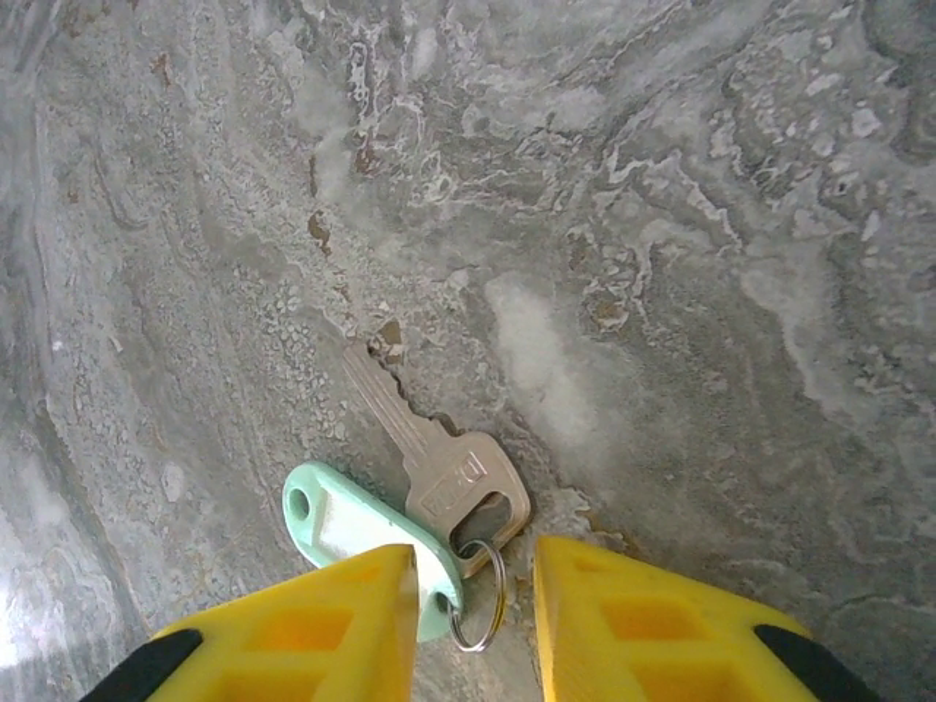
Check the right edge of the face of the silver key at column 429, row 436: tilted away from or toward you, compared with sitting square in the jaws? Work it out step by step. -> Normal (right, down, forward): [-0.53, -0.13, -0.83]
Line between the fingertips: [1.00, -0.02, -0.01]
Result: Toward me.
